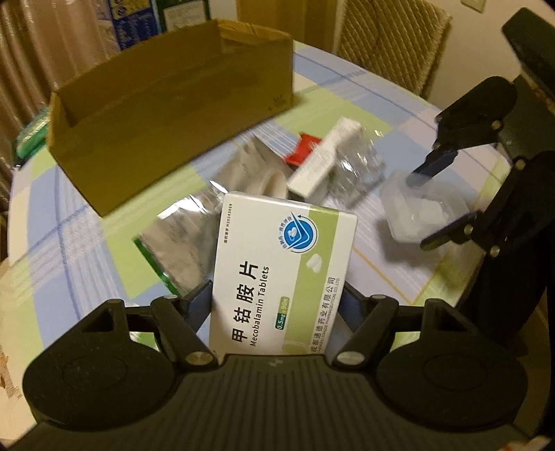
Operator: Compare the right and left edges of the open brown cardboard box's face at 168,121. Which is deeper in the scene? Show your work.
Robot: Normal (right, down, forward): x=0.65, y=0.66, z=-0.39
Result: the right edge
